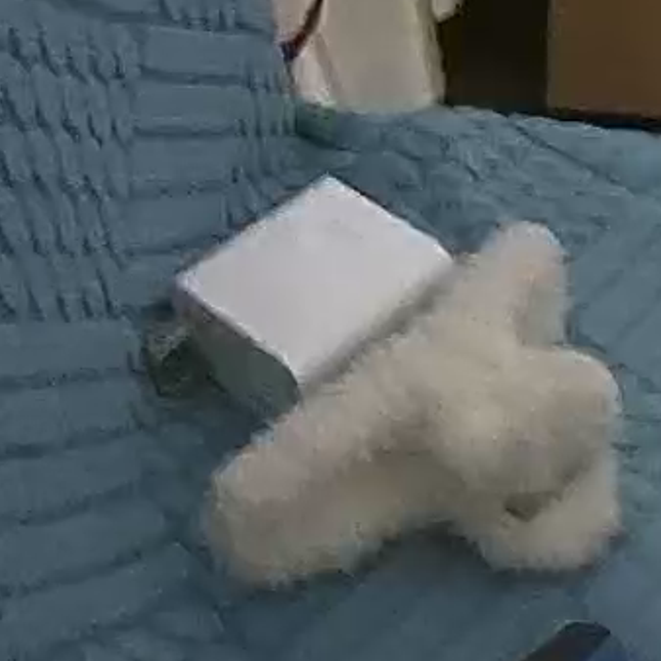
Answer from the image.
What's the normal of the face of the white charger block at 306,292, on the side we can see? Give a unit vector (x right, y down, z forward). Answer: (-0.06, -0.71, -0.70)
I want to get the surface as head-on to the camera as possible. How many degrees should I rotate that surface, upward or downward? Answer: turn it down by 47 deg
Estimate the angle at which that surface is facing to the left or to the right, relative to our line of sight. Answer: left by 6 deg
